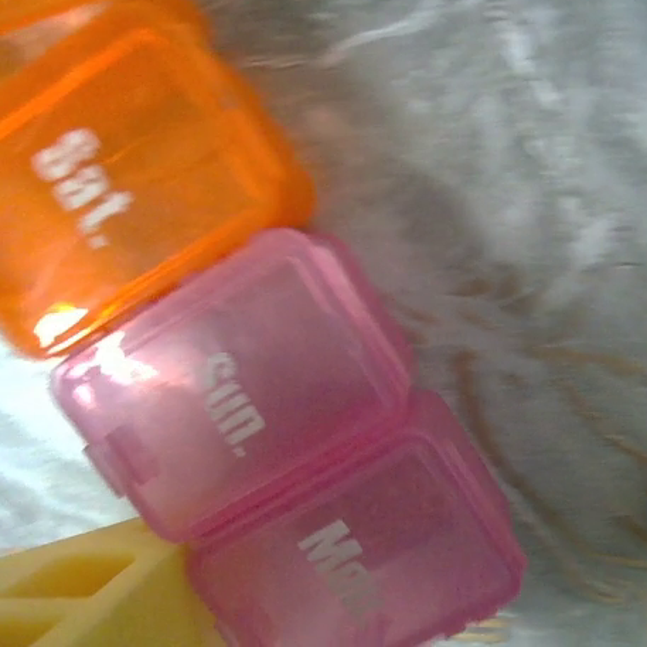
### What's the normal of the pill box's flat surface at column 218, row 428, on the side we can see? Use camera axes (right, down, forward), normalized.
[-0.21, 0.14, -0.97]

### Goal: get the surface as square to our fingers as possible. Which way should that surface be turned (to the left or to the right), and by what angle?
Turn it 2° to the left

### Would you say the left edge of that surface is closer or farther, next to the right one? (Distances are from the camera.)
Farther

